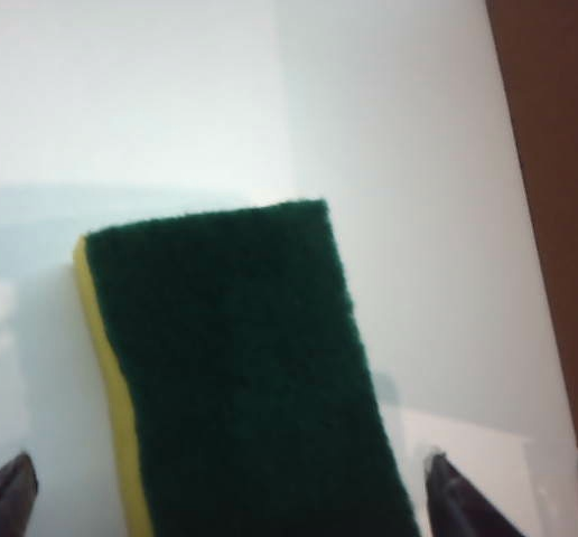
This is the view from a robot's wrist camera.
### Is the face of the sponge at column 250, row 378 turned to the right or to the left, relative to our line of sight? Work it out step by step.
Normal (right, down, forward): [0.48, -0.20, -0.85]
Result: To the right

